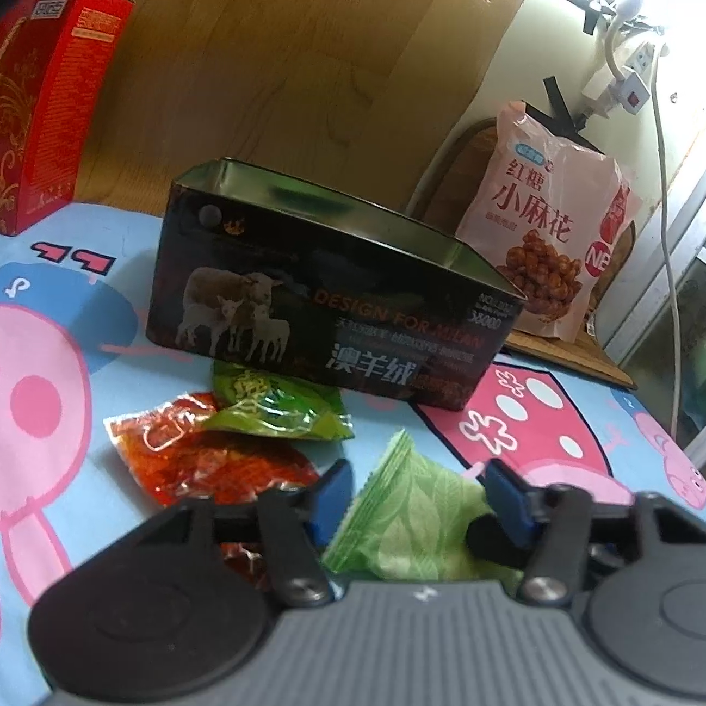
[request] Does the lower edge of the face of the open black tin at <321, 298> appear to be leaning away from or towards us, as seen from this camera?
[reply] Away.
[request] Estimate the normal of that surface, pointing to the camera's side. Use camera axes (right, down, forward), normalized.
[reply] [0.12, 0.54, -0.83]
